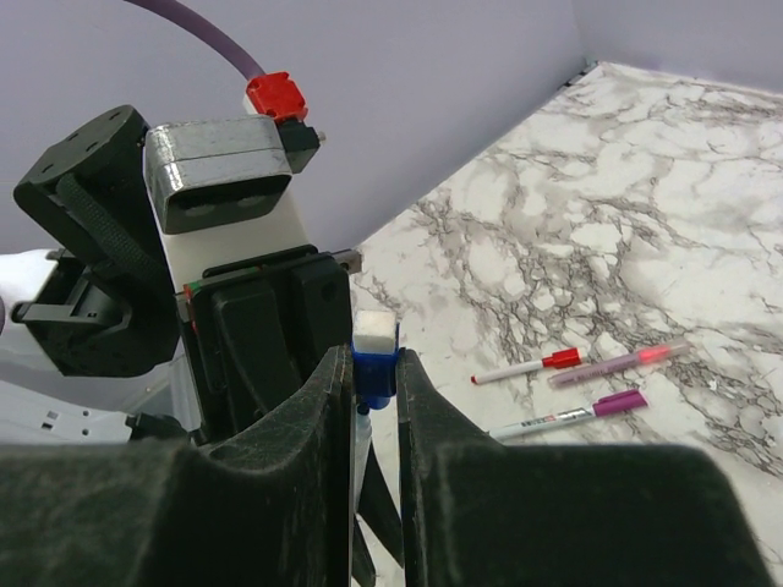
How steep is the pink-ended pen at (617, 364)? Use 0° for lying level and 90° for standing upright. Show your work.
Ends: right (691, 344); left (550, 382)
Axis, left to right (right, down, forward): [0.89, -0.32, -0.33]
Up: [-0.46, -0.60, -0.66]
Result: 0°

